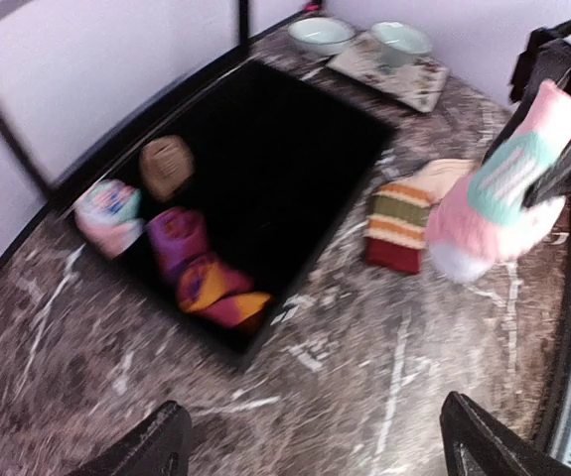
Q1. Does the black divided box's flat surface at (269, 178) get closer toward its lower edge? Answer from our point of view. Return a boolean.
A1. True

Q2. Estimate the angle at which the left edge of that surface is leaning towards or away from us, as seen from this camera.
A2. Towards by 4°.

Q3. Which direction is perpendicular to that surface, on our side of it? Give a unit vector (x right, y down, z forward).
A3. (0.10, -0.40, -0.91)

